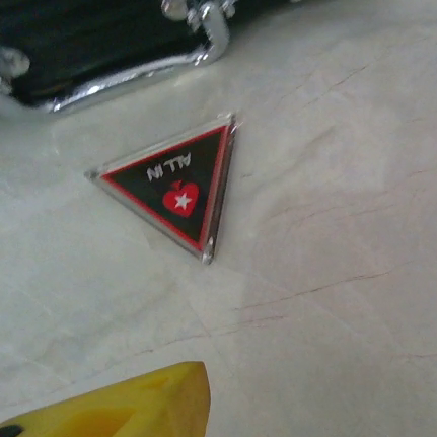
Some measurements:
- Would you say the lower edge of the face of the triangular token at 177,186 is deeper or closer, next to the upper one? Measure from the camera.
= closer
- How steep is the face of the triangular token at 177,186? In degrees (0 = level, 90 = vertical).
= 1 degree
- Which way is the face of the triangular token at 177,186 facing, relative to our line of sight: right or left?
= left
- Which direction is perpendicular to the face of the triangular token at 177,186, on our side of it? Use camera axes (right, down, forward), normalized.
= x=-0.27, y=-0.34, z=-0.90
